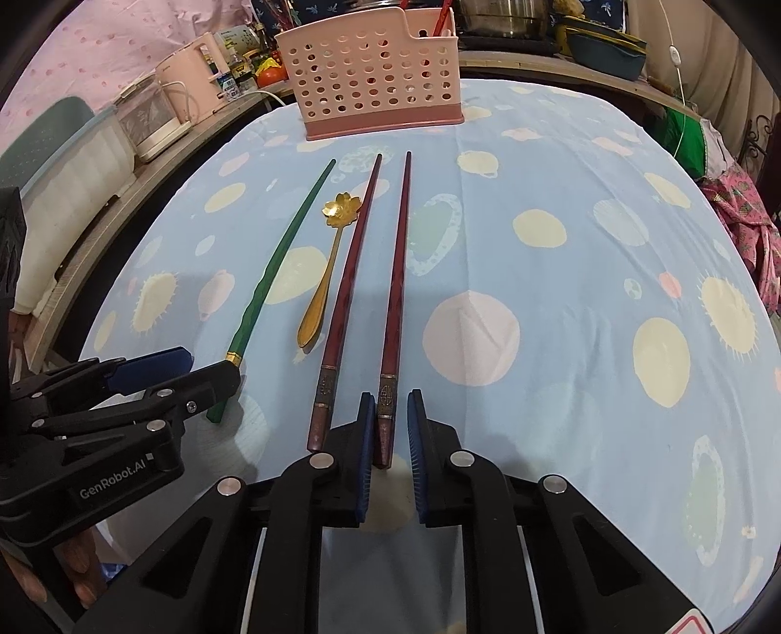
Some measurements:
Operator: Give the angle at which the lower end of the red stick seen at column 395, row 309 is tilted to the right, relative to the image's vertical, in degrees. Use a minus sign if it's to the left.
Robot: -5
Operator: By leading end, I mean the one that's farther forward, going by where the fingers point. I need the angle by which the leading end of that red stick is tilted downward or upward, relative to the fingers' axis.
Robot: 45° up
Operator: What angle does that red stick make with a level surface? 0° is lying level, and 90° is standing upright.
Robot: 0°
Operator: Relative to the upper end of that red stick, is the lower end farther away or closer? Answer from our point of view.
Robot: closer
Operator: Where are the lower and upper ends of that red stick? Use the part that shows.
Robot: column 381, row 468 and column 409, row 151
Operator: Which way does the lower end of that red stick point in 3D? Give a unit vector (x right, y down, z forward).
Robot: (-0.08, 0.84, -0.54)
